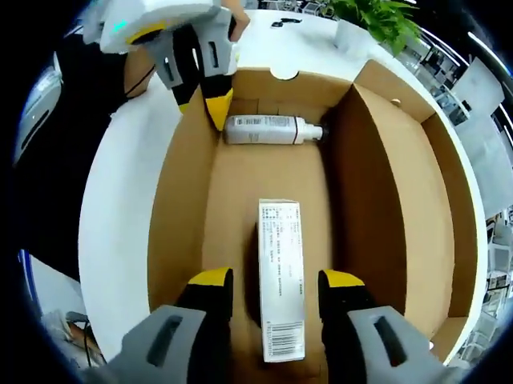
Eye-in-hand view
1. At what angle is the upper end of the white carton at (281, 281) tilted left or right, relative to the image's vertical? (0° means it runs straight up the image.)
1 degree left.
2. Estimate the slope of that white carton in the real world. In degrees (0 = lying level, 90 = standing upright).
1 degree.
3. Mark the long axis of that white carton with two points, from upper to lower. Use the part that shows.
(278, 198) and (282, 362)
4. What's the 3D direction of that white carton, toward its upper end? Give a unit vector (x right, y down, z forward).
(0.00, -0.93, 0.37)
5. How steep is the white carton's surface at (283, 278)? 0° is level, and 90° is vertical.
1 degree.
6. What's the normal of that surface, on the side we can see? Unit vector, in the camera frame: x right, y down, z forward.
(0.00, -0.37, -0.93)
